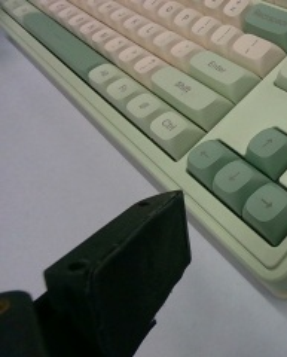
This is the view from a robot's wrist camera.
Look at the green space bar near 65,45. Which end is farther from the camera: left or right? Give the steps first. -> Ends: left 27,14; right 97,72
Axis, right to left (right, down, forward): (-0.42, -0.50, 0.76)
Result: left
